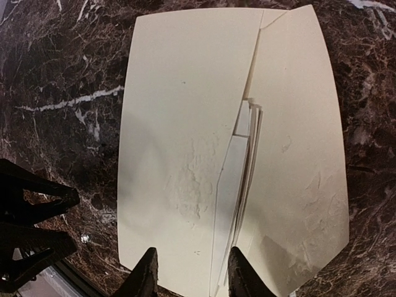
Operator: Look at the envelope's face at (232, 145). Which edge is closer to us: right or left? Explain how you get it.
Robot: Normal (right, down, forward): [-0.37, 0.10, -0.92]
Result: Right
